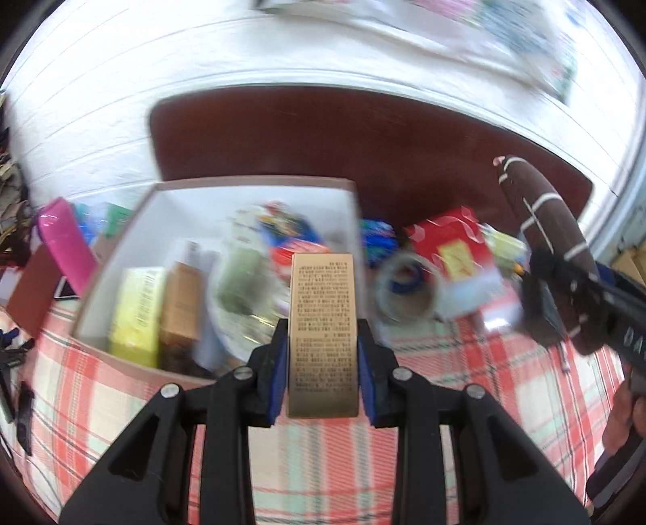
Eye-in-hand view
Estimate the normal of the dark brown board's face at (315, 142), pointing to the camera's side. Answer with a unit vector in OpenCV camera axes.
(0.18, 0.70, -0.69)

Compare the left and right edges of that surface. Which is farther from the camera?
The right edge.

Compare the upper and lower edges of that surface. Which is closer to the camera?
The upper edge.

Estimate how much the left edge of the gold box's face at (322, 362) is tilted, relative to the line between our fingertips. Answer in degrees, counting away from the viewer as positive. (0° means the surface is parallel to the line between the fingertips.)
1

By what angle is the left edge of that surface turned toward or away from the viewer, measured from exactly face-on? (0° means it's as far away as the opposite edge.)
1 degree away from the viewer.

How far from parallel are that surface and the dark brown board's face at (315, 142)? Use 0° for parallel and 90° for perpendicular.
66 degrees.

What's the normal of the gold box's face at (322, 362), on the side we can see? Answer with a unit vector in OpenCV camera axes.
(-0.01, -0.35, -0.94)

